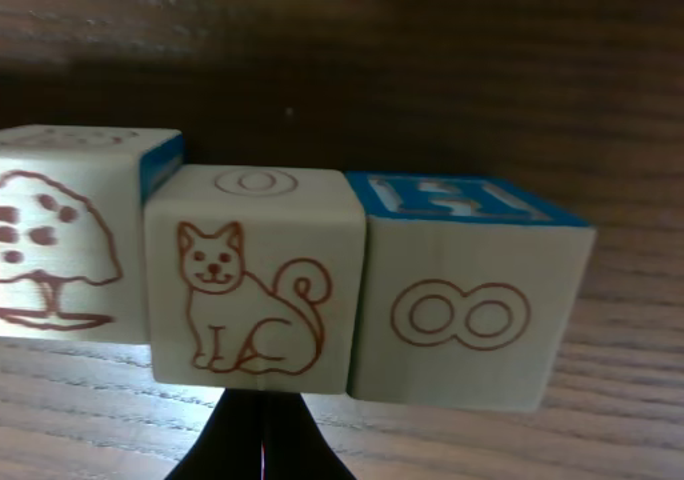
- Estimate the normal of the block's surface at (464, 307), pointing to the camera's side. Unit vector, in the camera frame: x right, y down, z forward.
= [0.14, 0.34, -0.93]
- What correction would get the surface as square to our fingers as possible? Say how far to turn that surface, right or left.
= Turn it right by 2°.
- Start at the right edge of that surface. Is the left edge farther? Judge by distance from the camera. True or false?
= False.
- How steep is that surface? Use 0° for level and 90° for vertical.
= 1°.
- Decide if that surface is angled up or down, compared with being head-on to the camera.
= Down.
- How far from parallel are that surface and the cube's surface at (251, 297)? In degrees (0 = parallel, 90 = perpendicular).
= 1°.
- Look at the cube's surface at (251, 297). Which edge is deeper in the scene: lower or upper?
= Lower.
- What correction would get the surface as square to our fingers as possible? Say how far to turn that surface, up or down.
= Turn it down by 5°.
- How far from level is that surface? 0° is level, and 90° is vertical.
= 1°.
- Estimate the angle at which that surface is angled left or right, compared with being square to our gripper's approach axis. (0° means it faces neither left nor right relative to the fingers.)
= Left by 2°.
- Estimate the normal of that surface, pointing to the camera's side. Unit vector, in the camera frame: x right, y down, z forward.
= [0.15, 0.34, -0.93]
